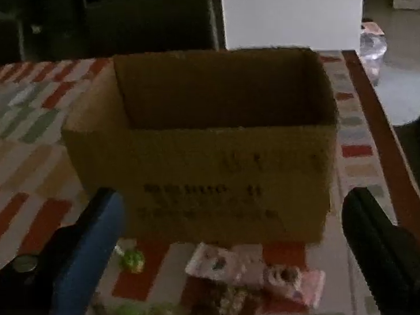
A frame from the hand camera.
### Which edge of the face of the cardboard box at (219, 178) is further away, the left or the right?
left

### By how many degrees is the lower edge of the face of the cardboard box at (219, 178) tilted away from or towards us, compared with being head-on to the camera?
away by 46°

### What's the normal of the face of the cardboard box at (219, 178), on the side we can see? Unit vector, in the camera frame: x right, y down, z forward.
(-0.13, 0.67, -0.73)

